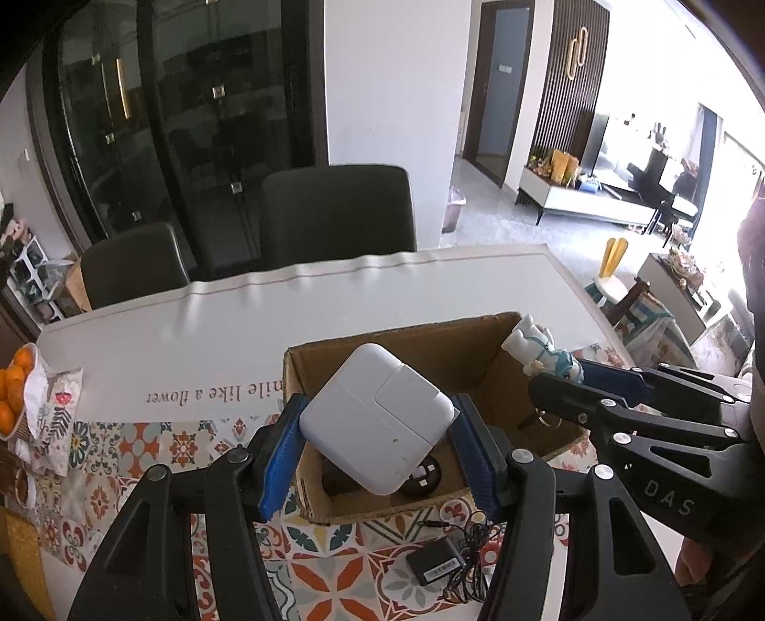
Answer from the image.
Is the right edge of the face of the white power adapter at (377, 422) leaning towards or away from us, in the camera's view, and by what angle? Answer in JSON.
{"direction": "none", "degrees": 0}
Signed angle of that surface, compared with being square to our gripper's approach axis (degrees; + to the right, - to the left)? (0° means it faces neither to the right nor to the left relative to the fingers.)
-1
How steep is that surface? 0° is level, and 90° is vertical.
22°
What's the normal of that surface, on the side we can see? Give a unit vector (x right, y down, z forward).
(0.01, -0.35, -0.94)
